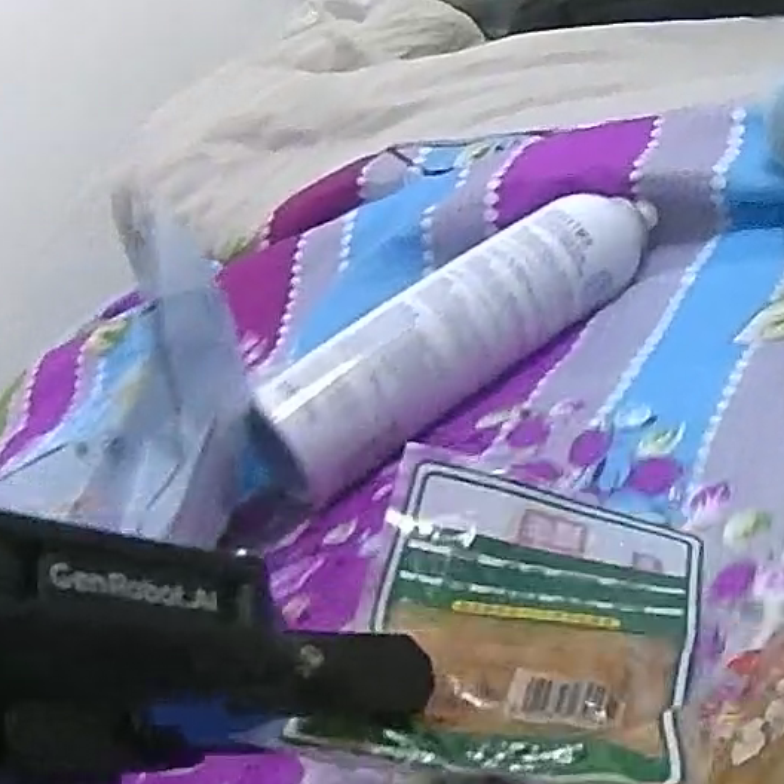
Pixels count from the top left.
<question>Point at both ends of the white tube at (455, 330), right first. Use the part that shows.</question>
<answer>(646, 205) and (273, 467)</answer>
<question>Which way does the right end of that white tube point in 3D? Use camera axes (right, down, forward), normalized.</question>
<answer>(0.76, -0.54, 0.37)</answer>
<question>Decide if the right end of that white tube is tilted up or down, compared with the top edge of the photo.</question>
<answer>up</answer>
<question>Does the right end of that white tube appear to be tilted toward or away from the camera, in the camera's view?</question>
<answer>away from the camera</answer>
